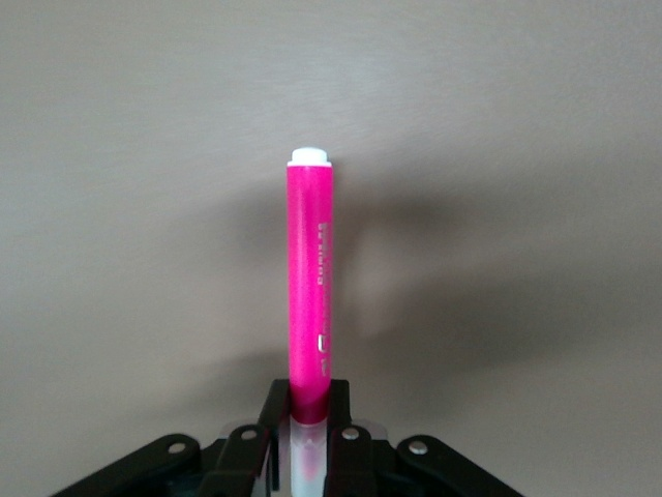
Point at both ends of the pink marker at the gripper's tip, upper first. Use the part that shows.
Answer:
<307, 148> and <312, 424>
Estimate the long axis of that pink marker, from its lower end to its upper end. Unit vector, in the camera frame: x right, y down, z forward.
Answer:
[-0.01, -0.98, -0.22]
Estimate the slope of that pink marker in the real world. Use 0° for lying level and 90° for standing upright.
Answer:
0 degrees
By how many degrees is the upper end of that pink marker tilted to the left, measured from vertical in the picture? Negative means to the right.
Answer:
1
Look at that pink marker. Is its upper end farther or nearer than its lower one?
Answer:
Nearer
